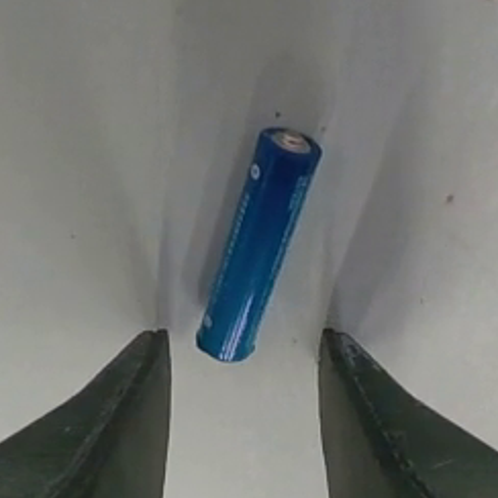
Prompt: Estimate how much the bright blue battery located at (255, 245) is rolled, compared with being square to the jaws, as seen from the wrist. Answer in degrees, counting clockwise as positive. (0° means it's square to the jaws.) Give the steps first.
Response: Ends: upper (291, 130); lower (220, 360)
Axis, lower to upper (right, down, forward): (0.25, -0.83, -0.49)
Fingers: (0.00, -0.77, 0.64)
Result: 16

